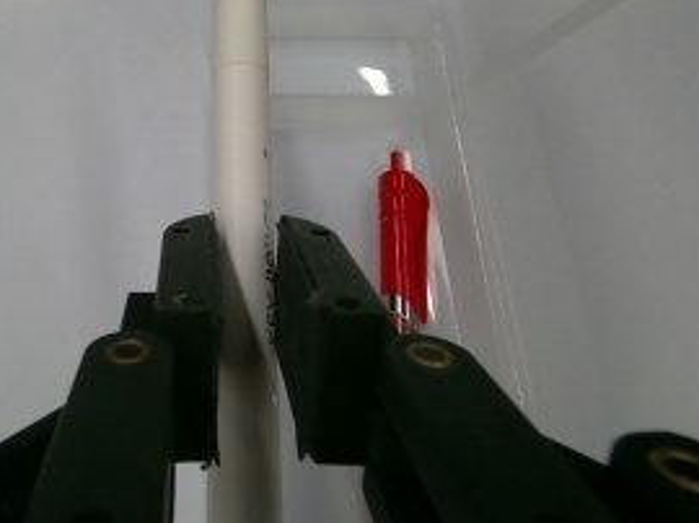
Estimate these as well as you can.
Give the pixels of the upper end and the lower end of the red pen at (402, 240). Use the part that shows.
(396, 148) and (409, 332)
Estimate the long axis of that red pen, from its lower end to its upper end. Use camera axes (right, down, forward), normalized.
[-0.02, -0.95, 0.31]
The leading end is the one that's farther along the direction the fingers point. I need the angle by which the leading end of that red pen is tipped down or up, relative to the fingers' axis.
up by 50 degrees
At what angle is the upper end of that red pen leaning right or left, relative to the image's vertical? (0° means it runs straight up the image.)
left by 4 degrees
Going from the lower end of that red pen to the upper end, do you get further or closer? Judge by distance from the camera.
further
